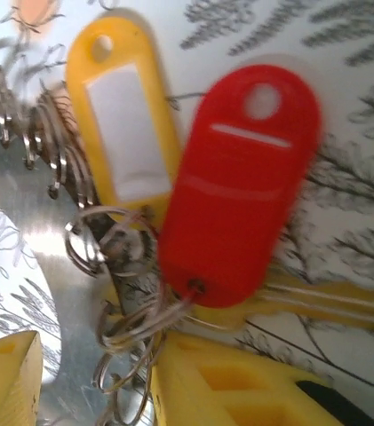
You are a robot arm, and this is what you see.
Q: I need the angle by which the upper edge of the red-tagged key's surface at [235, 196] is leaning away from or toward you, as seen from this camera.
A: 8 deg toward.
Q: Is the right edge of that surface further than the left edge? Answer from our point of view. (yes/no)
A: No.
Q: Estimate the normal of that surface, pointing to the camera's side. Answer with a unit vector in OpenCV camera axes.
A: [-0.31, 0.18, -0.93]
